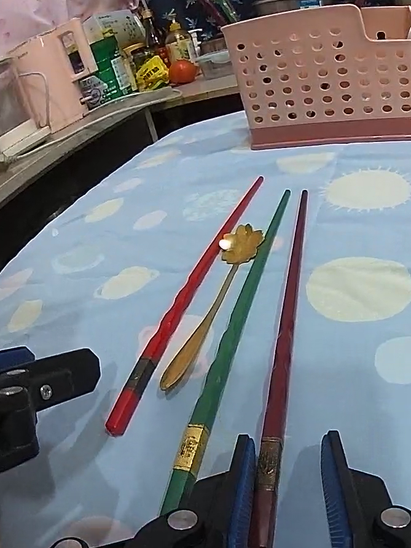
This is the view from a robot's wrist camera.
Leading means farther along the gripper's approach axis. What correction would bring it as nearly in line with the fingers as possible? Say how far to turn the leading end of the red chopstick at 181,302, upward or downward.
Turn it downward by 35 degrees.
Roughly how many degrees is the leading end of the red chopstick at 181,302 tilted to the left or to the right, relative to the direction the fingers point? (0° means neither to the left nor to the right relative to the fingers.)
To the right by 14 degrees.
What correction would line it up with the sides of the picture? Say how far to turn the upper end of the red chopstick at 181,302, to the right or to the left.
Turn it to the left by 30 degrees.
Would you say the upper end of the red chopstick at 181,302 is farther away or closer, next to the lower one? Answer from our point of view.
Farther away.
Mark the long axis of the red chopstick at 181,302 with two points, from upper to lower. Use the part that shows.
261,176 and 111,434
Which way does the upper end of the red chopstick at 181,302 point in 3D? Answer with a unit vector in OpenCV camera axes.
[0.36, -0.61, 0.71]
